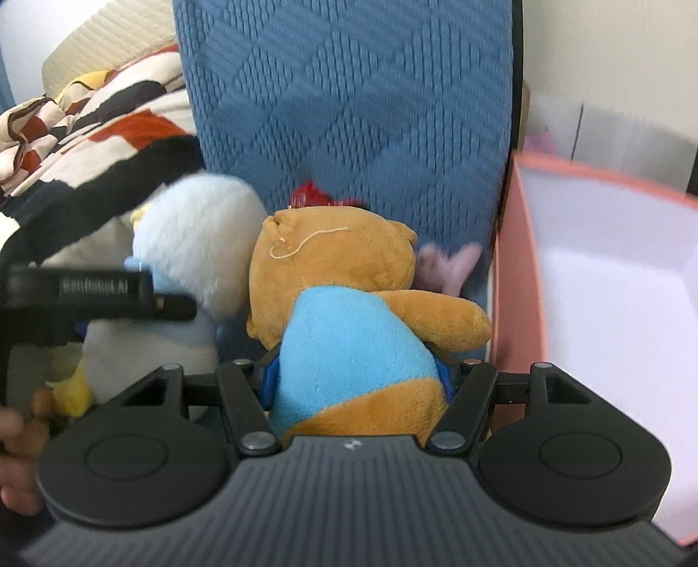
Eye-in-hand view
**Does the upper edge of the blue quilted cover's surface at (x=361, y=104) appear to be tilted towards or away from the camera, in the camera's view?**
Towards

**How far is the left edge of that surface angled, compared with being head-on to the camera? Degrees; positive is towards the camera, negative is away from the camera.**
-20

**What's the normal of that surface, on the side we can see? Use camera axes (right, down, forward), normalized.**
[-0.36, 0.67, -0.65]

